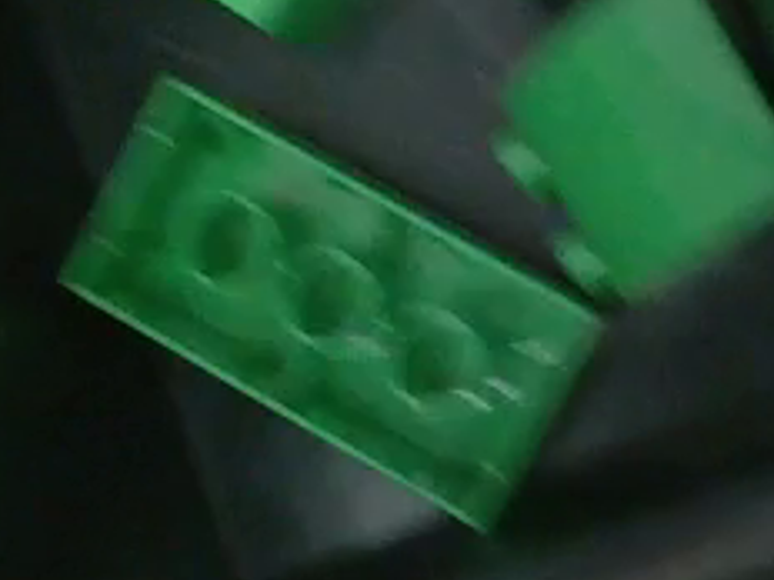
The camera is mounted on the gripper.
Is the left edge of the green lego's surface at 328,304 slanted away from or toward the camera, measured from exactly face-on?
away
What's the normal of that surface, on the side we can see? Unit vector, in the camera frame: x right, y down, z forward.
x=-0.28, y=-0.03, z=-0.96
